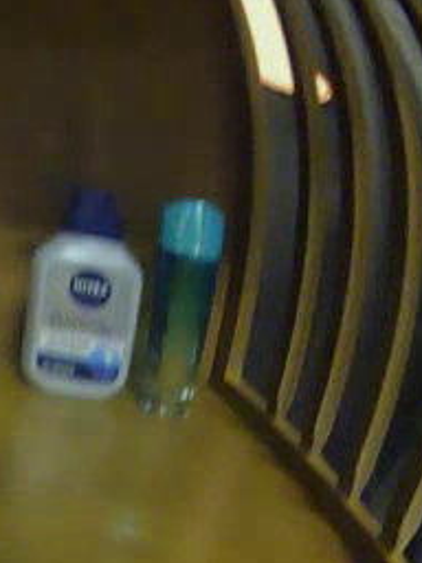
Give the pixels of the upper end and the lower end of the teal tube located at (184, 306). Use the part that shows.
(195, 196) and (161, 416)
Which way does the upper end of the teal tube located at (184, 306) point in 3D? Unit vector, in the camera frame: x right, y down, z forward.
(0.21, -0.97, -0.13)
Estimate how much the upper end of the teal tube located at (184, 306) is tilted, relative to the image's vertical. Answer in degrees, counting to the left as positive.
-9
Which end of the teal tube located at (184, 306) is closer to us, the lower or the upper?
the upper end
